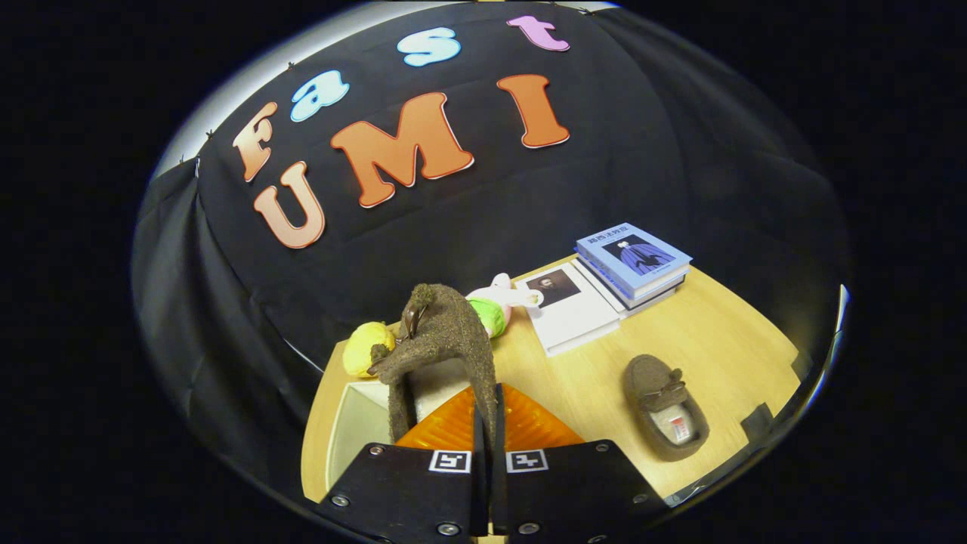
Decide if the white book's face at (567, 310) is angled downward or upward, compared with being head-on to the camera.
Upward
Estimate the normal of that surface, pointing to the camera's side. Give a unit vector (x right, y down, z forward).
(-0.37, -0.79, -0.49)
